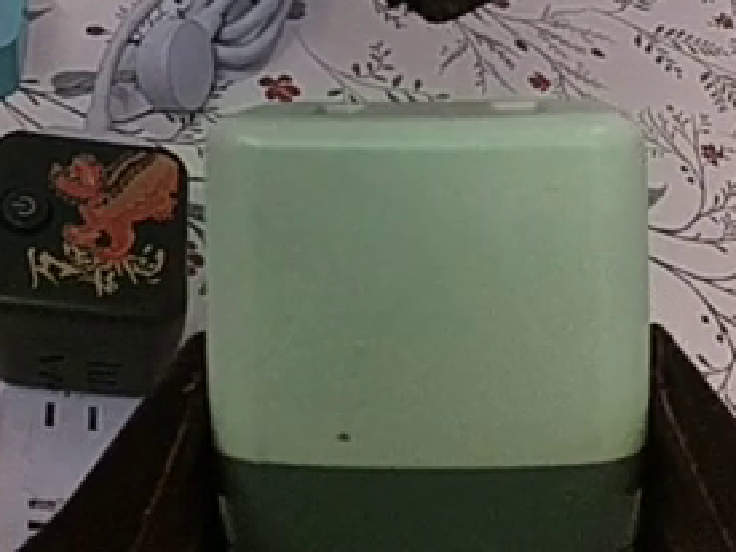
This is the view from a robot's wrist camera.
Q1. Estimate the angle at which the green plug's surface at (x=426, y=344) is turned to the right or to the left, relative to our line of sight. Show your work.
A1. Normal (right, down, forward): x=-0.09, y=0.26, z=-0.96
Result: Left by 1°.

